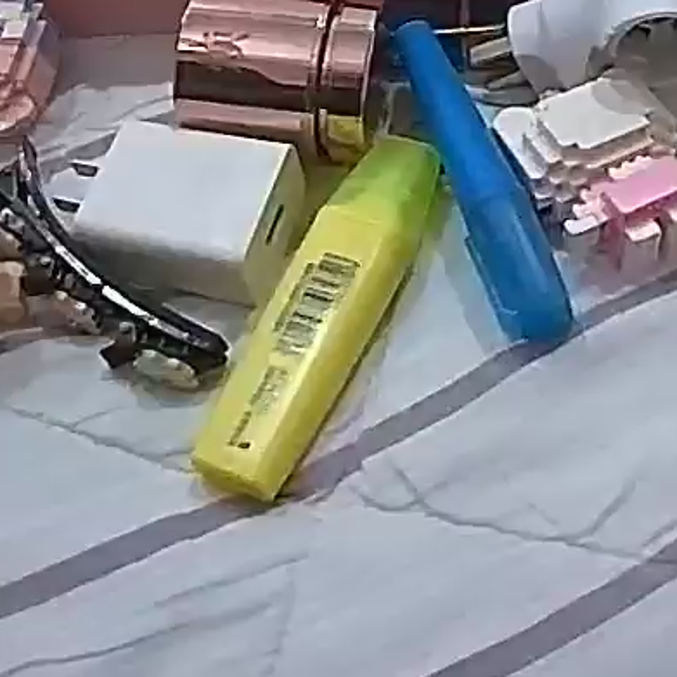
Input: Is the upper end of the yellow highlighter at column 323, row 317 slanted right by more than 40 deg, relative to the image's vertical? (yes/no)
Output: no
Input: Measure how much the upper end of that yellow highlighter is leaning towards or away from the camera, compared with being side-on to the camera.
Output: away by 27 deg
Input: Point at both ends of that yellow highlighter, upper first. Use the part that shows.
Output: column 418, row 141 and column 228, row 491
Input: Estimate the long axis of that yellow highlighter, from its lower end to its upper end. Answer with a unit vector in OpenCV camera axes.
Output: (0.42, -0.80, 0.43)
